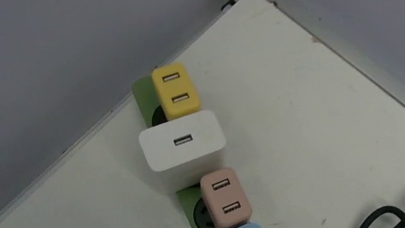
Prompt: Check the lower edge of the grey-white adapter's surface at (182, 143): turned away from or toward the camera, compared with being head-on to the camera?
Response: Toward

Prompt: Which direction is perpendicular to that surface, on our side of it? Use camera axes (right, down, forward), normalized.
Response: [-0.05, -0.48, -0.88]

